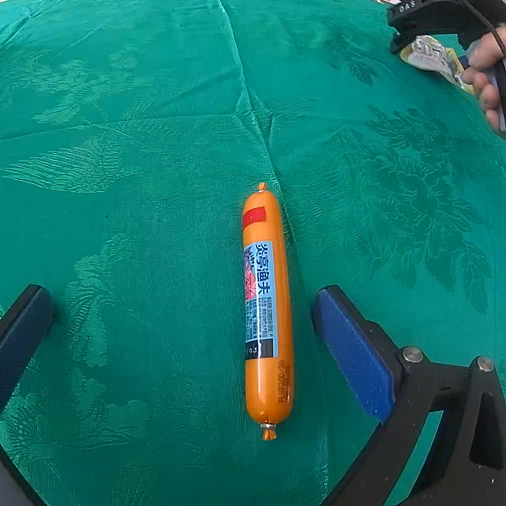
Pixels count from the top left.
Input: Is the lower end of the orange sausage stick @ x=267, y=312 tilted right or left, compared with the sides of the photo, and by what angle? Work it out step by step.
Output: Ends: lower x=267, y=440; upper x=258, y=183
Result: 2 deg right
